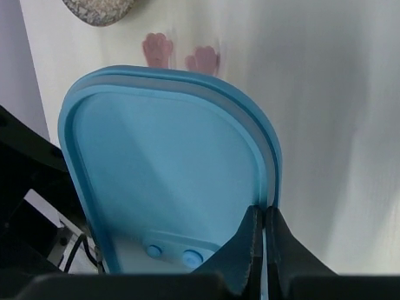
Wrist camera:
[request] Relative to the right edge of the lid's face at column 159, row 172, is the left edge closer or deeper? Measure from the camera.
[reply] deeper
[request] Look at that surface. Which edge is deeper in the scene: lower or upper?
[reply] lower
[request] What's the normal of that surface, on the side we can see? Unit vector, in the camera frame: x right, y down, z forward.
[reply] x=-0.41, y=0.46, z=-0.79
